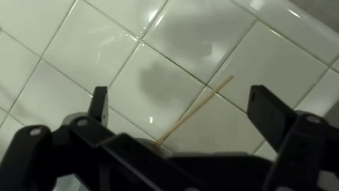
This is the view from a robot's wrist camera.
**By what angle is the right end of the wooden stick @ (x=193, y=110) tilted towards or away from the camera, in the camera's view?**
10 degrees towards the camera

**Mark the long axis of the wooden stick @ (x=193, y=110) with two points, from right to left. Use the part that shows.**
(x=233, y=75) and (x=154, y=145)

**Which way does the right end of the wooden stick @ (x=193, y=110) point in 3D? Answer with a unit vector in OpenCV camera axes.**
x=0.72, y=-0.67, z=-0.19

